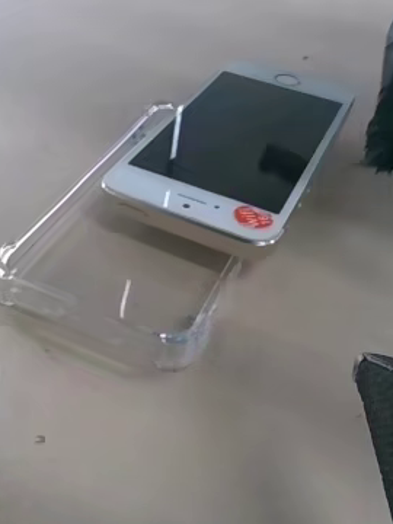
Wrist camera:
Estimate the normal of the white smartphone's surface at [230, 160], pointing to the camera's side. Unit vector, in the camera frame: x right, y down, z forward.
x=0.16, y=-0.76, z=-0.63
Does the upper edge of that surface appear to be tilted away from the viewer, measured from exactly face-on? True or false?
true
